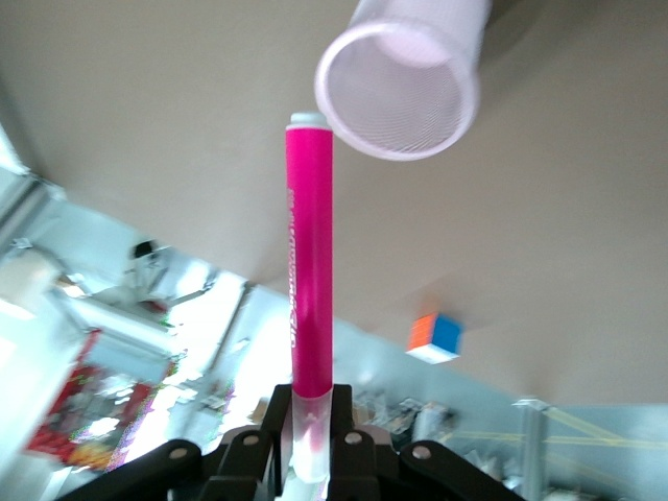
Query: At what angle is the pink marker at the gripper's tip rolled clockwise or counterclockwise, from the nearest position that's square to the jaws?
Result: 3 degrees clockwise
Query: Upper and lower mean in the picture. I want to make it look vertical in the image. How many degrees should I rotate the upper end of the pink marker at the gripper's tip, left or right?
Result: 0 degrees
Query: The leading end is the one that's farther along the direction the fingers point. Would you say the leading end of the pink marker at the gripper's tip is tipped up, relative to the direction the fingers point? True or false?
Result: False
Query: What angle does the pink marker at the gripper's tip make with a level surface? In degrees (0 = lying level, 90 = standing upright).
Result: 39 degrees
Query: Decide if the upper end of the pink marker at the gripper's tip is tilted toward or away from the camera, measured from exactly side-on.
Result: Toward the camera
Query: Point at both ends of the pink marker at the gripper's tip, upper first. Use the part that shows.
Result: (313, 113) and (311, 482)
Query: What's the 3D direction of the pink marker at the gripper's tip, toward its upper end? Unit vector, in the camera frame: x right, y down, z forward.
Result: [0.02, -0.94, -0.34]
